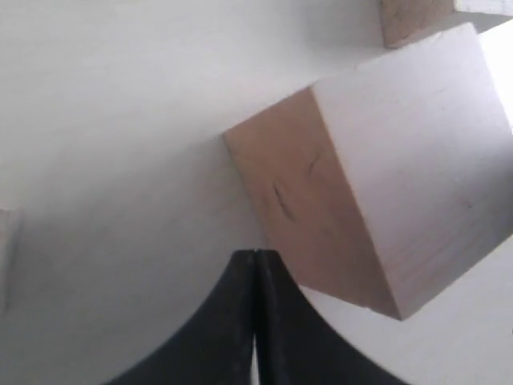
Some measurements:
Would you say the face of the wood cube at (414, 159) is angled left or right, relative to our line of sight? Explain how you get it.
Normal (right, down, forward): [0.40, -0.06, -0.92]
Result: Right.
